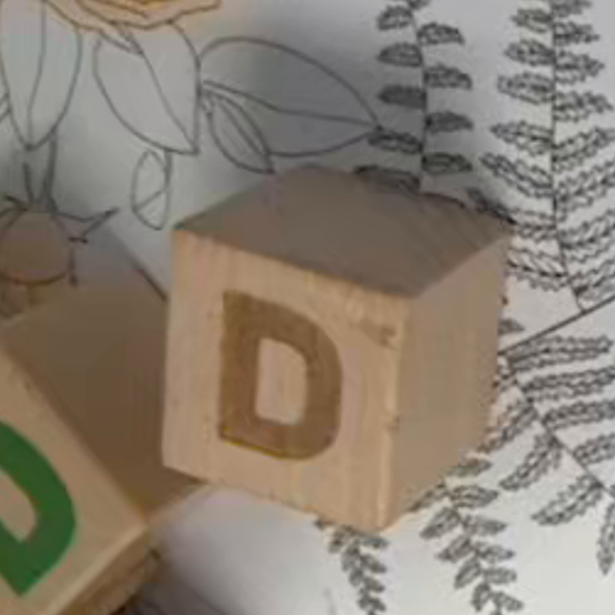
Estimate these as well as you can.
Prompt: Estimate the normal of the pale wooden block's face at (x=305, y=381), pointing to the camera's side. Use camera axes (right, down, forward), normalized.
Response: [-0.49, 0.32, -0.81]

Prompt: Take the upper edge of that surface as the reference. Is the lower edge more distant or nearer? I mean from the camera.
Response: more distant

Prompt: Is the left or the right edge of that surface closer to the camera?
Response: the right edge

